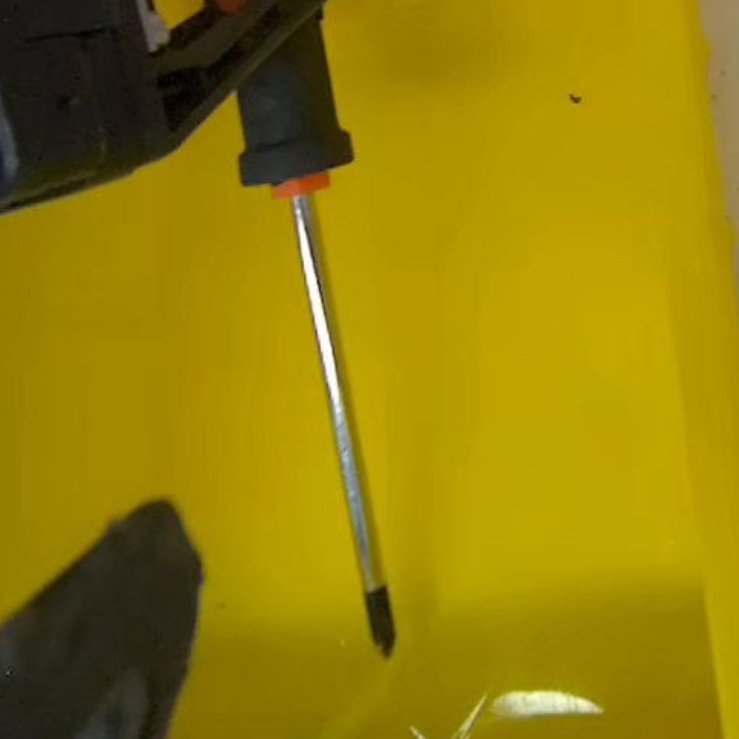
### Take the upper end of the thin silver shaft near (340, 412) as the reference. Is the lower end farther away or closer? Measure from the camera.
farther away

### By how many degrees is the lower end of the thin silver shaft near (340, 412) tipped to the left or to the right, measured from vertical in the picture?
right by 11°

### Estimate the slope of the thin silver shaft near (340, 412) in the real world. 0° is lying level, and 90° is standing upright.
24°

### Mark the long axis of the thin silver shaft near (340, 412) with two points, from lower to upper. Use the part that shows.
(387, 655) and (299, 194)

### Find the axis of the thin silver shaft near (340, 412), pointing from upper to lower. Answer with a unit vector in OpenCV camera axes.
x=0.24, y=0.93, z=0.28

